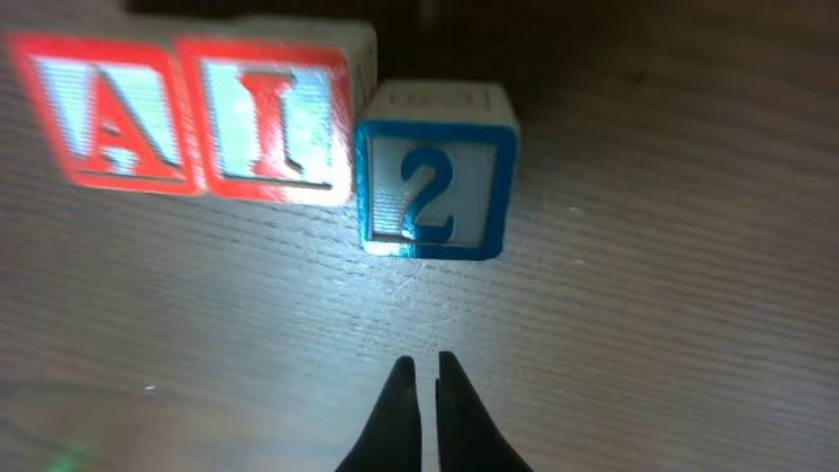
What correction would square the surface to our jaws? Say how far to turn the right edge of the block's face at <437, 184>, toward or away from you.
turn it away from me by 4 degrees

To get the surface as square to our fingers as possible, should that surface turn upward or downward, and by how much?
turn it up by 8 degrees

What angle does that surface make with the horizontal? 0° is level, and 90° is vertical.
0 degrees

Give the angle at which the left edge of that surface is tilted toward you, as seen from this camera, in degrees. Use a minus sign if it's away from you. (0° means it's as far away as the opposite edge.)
-2

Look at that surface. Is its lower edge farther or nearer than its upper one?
farther

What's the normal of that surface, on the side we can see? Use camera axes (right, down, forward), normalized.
(-0.07, 0.53, -0.84)

